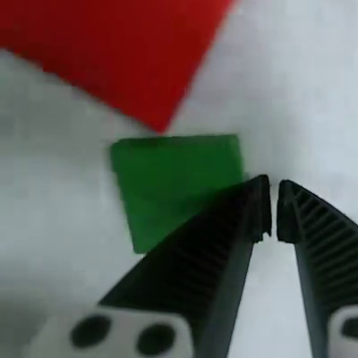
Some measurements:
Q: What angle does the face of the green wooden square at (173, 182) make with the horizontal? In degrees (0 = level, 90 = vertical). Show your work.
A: Normal (right, down, forward): [-0.22, 0.40, -0.89]
Up: [-0.23, 0.43, -0.87]
Result: 2 deg
